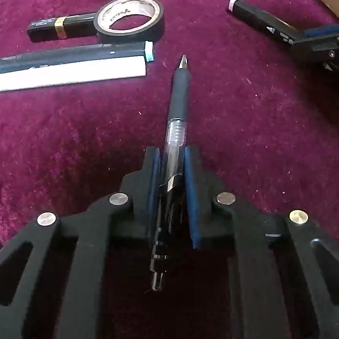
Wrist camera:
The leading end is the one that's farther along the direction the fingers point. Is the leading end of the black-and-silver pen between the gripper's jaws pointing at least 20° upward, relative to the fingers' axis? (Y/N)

Y

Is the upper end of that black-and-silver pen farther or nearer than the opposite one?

Farther.

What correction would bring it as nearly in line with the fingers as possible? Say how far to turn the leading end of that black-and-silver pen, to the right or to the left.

Turn it left by 7°.

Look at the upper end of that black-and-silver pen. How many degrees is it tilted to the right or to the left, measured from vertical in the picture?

Right by 6°.

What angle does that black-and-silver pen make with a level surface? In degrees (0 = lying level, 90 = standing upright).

3°.

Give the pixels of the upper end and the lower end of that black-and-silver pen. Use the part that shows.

(x=183, y=55) and (x=158, y=290)

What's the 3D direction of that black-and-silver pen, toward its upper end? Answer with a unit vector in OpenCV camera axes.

(0.10, -0.94, 0.33)

